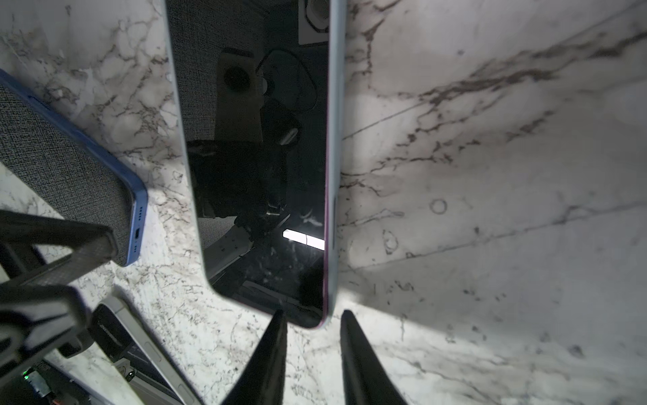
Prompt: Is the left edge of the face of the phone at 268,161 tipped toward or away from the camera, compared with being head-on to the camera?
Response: away

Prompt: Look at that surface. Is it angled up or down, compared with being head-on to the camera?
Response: down

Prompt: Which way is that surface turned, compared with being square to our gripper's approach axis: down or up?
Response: up

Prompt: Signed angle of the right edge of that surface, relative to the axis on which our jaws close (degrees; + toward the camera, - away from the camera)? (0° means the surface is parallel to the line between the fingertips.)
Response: 21

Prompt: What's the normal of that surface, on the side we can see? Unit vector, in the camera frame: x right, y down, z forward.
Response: [-0.32, 0.30, -0.90]

